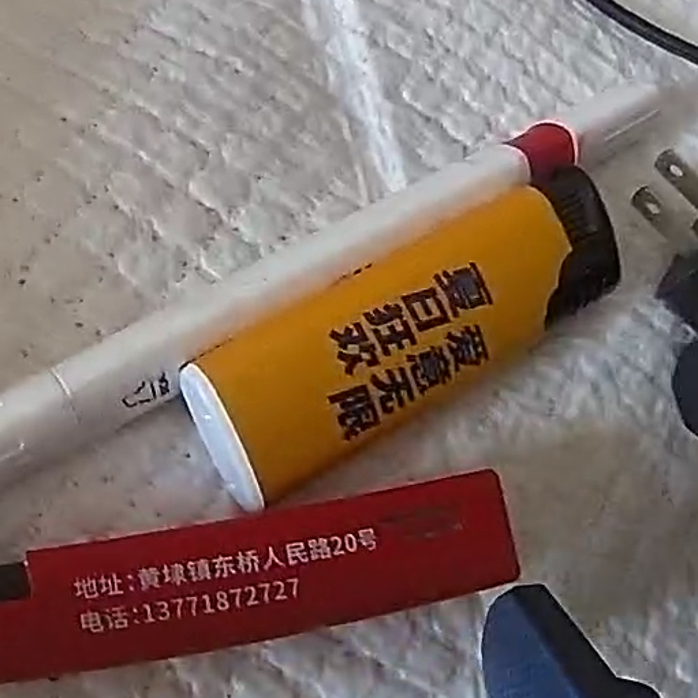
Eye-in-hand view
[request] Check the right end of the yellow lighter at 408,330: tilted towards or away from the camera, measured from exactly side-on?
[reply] Away
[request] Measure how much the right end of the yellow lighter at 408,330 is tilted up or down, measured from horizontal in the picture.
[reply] 31 deg up
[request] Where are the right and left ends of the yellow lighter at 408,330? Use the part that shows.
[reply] 606,206 and 206,451
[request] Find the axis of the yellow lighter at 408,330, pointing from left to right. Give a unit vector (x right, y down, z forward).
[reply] x=0.79, y=-0.46, z=0.41
